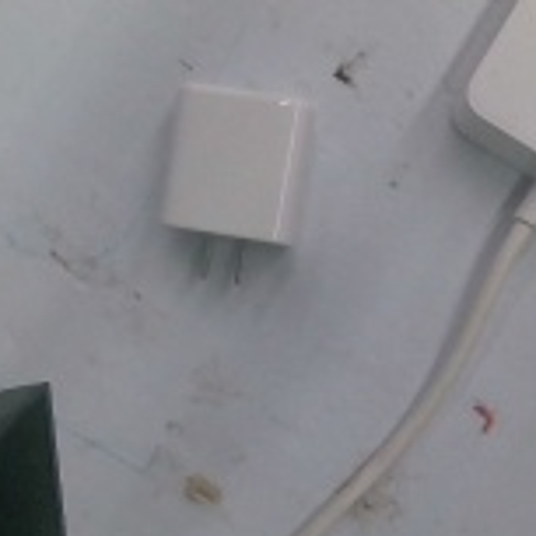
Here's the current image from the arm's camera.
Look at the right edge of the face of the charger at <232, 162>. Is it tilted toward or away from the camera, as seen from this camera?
Toward
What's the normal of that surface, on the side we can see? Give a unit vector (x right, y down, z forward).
x=-0.10, y=-0.07, z=-0.99
